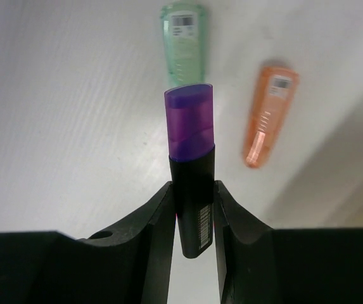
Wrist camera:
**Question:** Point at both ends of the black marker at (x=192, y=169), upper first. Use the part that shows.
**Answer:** (x=187, y=84) and (x=196, y=257)

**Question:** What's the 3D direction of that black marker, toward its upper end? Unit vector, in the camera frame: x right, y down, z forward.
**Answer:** x=-0.06, y=-0.88, z=-0.47

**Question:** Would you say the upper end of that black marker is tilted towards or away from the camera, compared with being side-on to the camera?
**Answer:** Towards

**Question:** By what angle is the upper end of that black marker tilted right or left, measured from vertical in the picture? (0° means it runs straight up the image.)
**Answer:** Left by 3 deg

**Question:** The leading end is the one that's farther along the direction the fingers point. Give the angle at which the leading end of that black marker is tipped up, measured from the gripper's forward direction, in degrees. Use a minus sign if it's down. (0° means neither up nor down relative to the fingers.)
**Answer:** 69

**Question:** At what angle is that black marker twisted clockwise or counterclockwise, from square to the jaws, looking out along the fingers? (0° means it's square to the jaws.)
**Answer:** 0 deg

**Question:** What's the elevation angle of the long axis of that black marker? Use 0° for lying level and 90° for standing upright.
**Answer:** 0 deg

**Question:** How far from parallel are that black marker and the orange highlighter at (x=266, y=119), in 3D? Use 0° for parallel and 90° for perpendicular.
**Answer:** 13 deg

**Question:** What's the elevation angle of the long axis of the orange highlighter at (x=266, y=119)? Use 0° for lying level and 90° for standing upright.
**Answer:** 2 deg

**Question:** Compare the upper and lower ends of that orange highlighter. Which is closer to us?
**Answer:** Upper

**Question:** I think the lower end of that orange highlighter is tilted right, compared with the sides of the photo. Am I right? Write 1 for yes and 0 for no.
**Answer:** 0

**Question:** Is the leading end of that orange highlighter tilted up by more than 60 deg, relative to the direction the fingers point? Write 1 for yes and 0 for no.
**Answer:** 1

